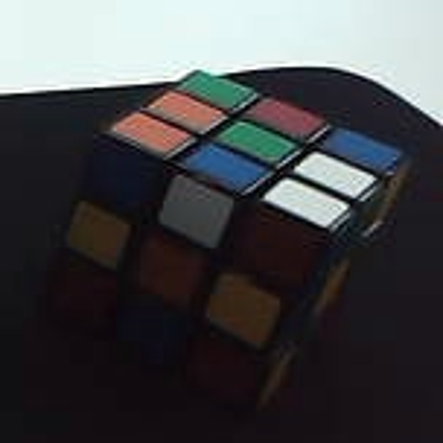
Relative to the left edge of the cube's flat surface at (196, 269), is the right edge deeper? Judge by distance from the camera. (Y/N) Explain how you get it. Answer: Normal (right, down, forward): [-0.39, 0.37, -0.85]
Result: N
